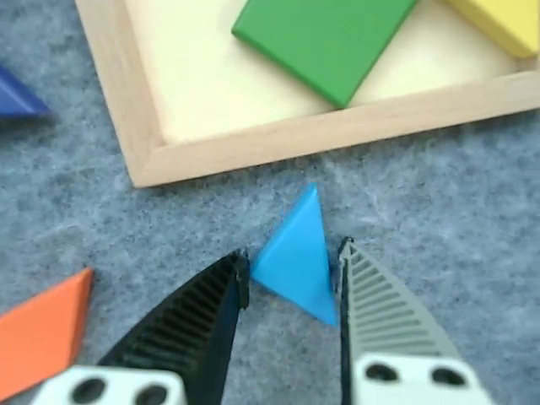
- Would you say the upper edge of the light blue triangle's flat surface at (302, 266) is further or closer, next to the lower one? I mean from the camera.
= Closer
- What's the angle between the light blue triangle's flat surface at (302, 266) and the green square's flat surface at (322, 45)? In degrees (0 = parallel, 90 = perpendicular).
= 1°
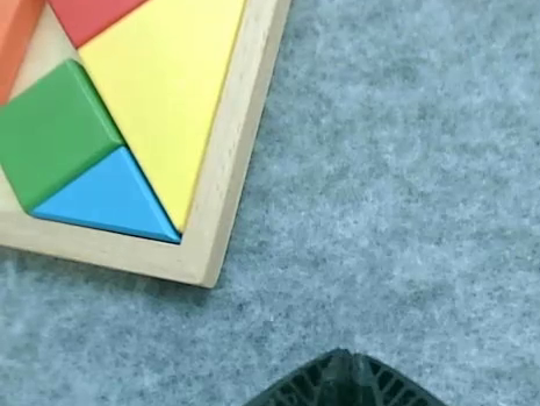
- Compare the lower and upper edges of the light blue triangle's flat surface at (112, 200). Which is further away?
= Upper
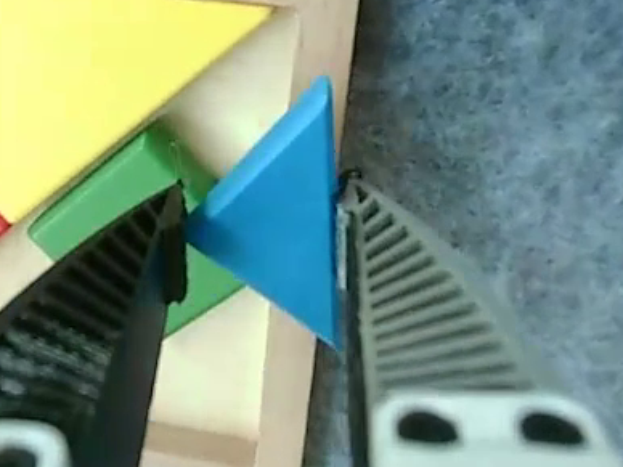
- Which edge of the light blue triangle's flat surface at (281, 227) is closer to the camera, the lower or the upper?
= Upper
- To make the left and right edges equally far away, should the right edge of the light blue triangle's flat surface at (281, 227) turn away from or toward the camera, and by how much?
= Turn it away from the camera by 4°
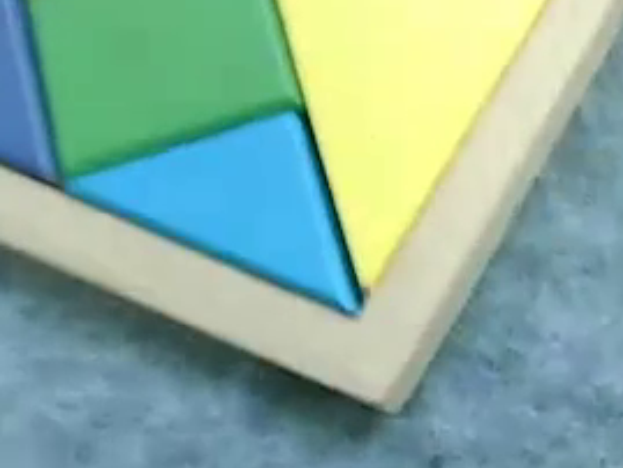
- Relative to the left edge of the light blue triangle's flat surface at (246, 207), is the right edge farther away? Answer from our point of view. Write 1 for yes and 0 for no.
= 0
